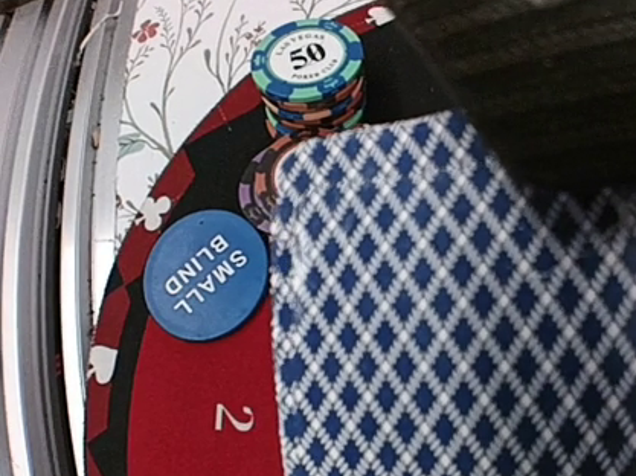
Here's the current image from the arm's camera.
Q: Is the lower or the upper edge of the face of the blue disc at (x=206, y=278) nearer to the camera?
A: The lower edge
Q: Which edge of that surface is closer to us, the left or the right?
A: The right edge
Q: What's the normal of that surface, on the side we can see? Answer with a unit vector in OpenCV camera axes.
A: x=-0.10, y=-0.38, z=-0.92
